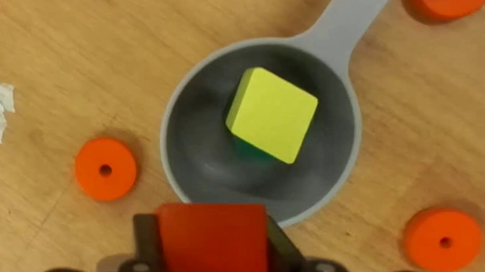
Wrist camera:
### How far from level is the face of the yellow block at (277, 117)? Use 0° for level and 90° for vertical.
17 degrees

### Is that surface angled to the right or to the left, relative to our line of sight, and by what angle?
Left by 5 degrees

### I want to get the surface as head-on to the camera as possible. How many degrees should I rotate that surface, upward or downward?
Turn it up by 2 degrees

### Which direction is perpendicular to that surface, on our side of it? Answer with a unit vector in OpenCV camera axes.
x=-0.15, y=0.07, z=-0.99

